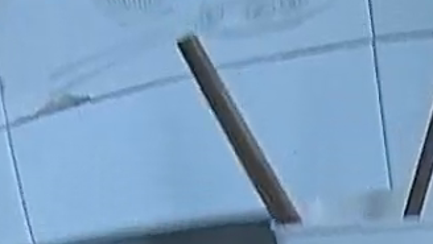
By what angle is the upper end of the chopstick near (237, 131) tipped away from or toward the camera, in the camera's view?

Toward by 6 degrees

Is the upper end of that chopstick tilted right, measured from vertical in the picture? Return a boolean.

False

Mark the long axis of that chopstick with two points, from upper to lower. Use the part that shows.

(184, 36) and (291, 226)

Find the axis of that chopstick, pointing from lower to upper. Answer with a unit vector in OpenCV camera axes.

x=-0.50, y=-0.86, z=-0.07

